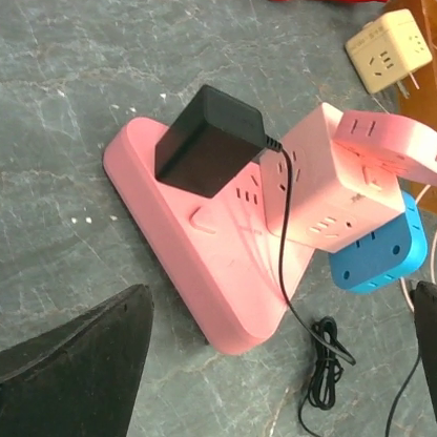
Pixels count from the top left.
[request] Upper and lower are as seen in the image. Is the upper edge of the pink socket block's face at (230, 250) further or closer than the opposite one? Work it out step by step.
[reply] Normal (right, down, forward): x=0.54, y=-0.44, z=-0.72
Result: Further
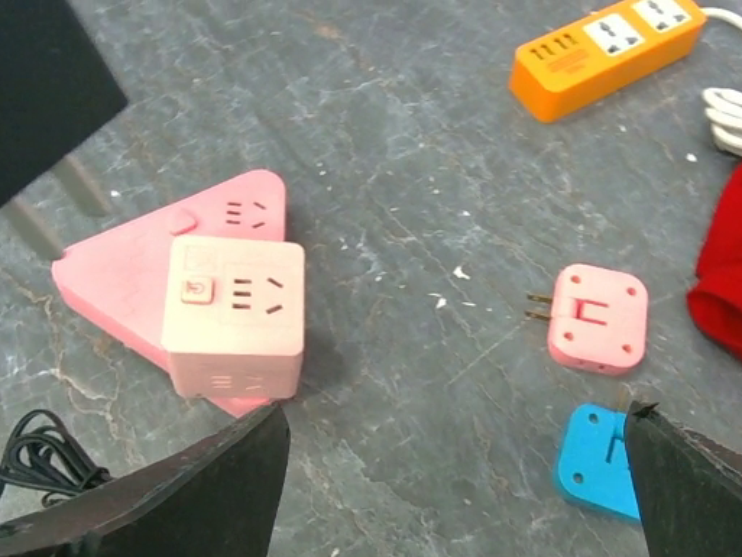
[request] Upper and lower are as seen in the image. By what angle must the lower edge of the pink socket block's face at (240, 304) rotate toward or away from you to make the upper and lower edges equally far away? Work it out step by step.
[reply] Normal (right, down, forward): x=0.17, y=-0.49, z=-0.85
Result: Turn it 27 deg away from me
